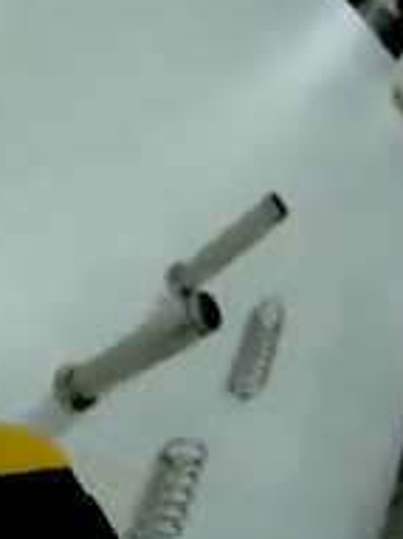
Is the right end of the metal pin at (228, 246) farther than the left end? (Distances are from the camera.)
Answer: Nope.
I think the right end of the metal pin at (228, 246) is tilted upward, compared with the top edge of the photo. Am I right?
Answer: Yep.
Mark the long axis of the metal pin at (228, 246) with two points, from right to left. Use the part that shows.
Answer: (282, 201) and (172, 289)
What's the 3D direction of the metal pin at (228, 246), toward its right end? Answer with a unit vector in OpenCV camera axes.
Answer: x=0.71, y=-0.48, z=-0.51
